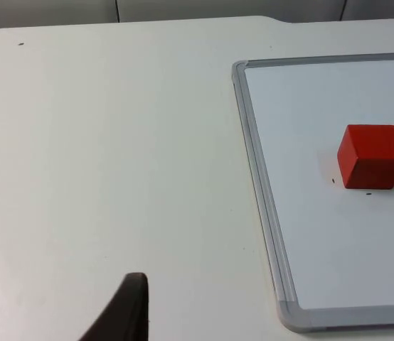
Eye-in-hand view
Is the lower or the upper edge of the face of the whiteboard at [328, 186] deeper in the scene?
the upper edge

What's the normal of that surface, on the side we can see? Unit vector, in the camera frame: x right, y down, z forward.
(-0.01, -0.66, -0.75)

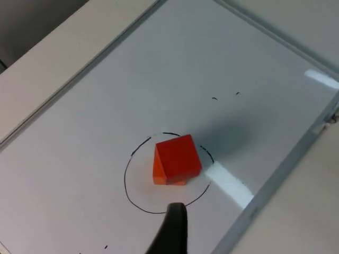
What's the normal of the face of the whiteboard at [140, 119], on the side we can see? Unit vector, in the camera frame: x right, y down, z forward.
(-0.03, -0.38, -0.92)

